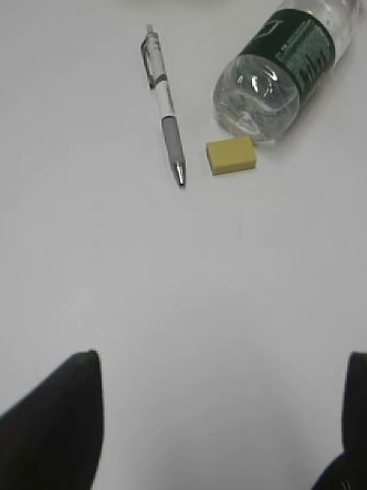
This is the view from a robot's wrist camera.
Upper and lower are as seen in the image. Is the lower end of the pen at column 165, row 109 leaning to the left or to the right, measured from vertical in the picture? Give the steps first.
Ends: lower column 184, row 186; upper column 145, row 25
Result: to the right
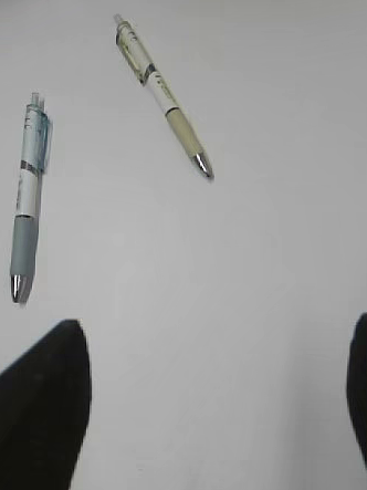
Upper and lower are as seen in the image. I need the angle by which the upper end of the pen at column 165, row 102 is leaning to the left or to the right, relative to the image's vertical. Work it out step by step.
Ends: upper column 113, row 16; lower column 212, row 179
Result: 31 deg to the left
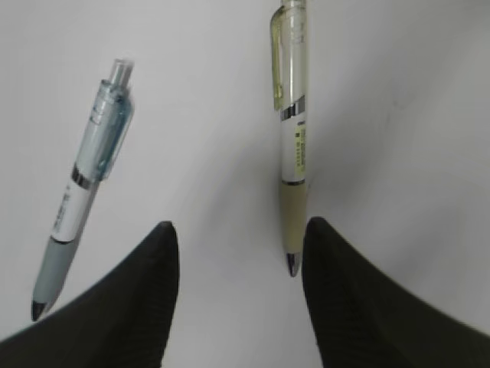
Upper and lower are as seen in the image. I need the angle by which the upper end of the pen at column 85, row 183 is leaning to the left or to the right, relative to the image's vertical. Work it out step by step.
Ends: upper column 127, row 60; lower column 37, row 321
Result: 19 deg to the right
